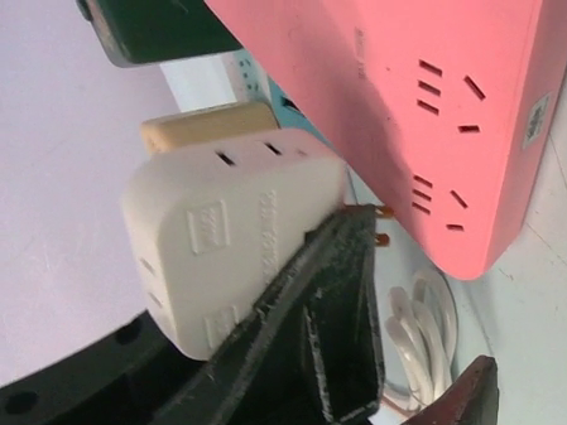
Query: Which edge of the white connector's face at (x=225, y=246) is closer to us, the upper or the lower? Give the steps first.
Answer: Normal (right, down, forward): x=0.50, y=0.51, z=-0.70
Result: upper
